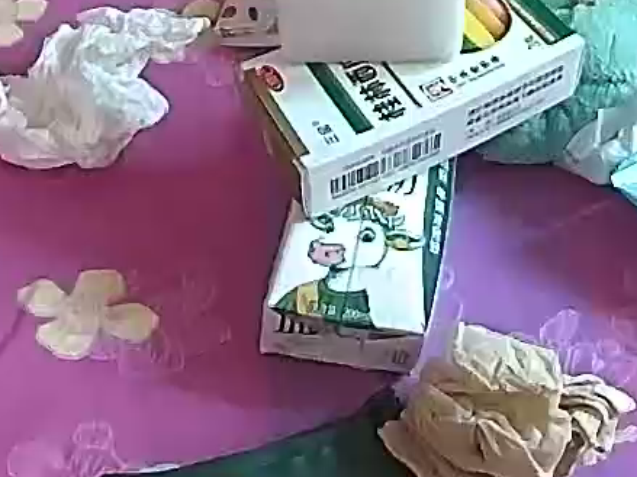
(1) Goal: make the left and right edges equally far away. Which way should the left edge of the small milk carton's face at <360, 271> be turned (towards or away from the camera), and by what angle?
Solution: turn it away from the camera by 5 deg
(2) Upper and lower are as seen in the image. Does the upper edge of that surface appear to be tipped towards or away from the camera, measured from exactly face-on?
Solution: away from the camera
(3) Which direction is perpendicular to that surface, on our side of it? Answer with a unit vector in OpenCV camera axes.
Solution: x=0.05, y=-0.48, z=-0.88
